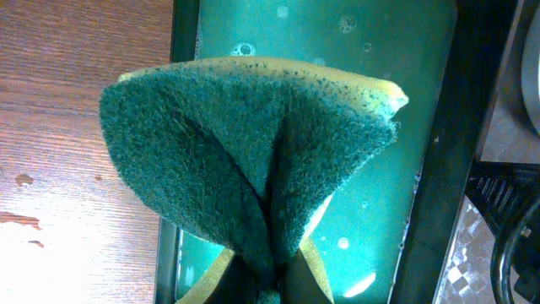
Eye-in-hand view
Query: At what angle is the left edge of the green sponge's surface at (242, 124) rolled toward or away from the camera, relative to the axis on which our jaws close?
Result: 0°
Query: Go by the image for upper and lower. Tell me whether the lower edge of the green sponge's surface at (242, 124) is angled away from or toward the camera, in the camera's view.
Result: away from the camera
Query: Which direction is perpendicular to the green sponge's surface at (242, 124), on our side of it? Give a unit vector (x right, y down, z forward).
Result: x=-0.01, y=0.26, z=-0.97
